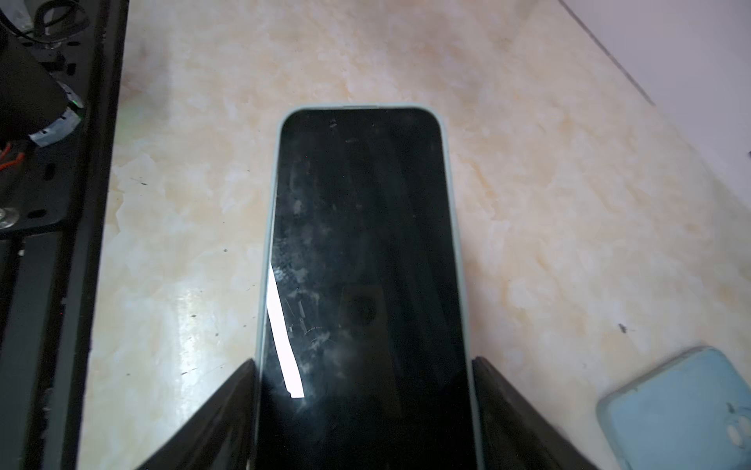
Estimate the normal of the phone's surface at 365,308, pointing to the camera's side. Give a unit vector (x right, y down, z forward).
x=0.06, y=-0.31, z=-0.95
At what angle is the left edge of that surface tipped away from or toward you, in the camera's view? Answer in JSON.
{"direction": "toward", "degrees": 1}
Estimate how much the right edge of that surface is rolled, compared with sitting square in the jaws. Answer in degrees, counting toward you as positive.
-2
